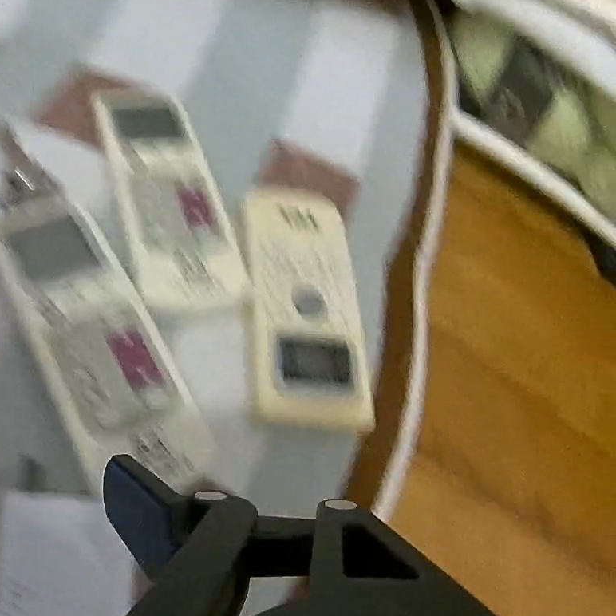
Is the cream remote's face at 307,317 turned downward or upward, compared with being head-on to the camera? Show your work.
Normal (right, down, forward): x=0.35, y=-0.51, z=-0.78
Result: Upward
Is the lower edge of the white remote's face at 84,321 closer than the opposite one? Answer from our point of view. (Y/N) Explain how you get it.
Normal (right, down, forward): x=0.38, y=-0.56, z=-0.74
Result: Y
